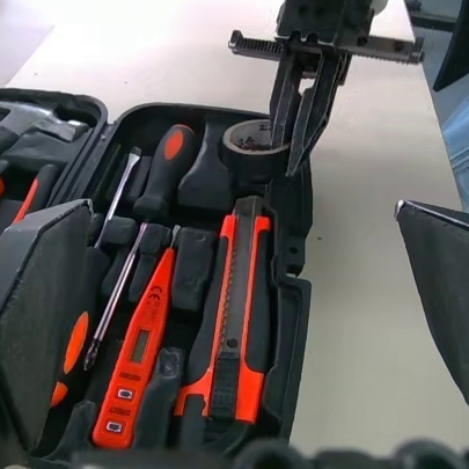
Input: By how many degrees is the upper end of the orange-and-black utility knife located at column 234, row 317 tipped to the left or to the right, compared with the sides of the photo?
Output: 8 deg right
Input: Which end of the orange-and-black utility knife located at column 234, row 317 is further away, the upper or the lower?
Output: upper
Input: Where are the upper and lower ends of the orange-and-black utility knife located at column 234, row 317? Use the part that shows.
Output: column 251, row 196 and column 215, row 455
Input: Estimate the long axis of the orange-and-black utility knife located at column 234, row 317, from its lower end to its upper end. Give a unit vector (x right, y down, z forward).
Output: [0.12, -0.77, 0.63]
